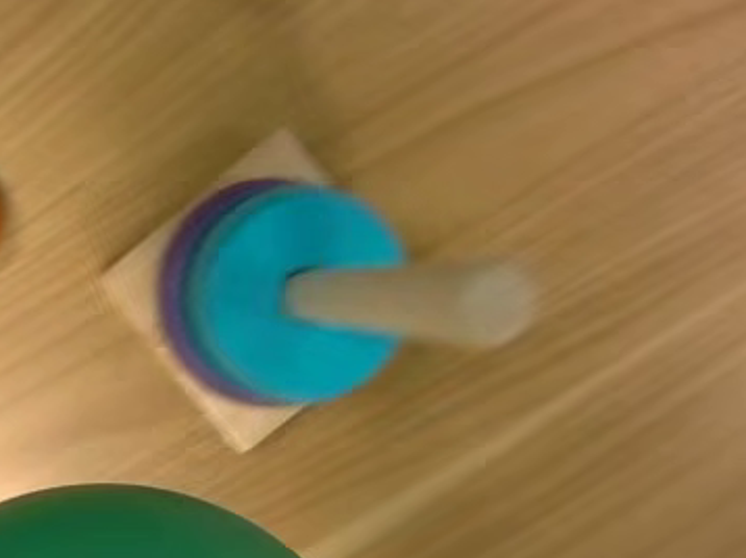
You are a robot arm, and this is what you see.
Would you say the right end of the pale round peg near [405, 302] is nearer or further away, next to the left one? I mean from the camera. nearer
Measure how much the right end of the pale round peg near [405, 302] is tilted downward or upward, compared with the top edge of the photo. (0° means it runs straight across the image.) 2 degrees down
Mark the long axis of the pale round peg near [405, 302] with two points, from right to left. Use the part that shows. [534, 308] and [287, 297]
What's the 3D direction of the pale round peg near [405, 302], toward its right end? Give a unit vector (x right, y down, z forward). [0.38, 0.00, -0.92]
